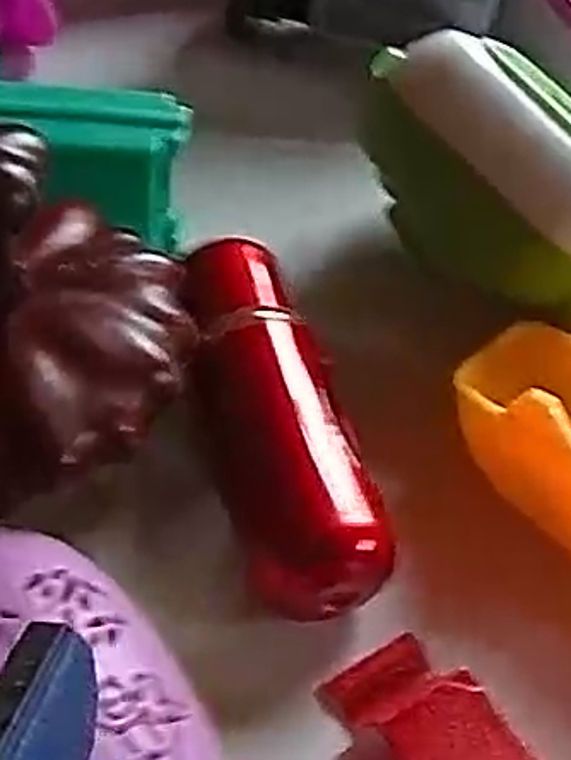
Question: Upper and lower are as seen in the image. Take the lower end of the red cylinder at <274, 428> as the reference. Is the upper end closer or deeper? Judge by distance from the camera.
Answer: Deeper

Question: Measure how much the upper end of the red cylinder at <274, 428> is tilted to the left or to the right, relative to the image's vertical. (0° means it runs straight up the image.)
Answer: Left by 16°

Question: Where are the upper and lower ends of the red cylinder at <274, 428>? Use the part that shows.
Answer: <220, 239> and <331, 616>

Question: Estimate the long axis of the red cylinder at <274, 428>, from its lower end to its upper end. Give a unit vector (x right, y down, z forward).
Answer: (-0.25, -0.84, 0.48)

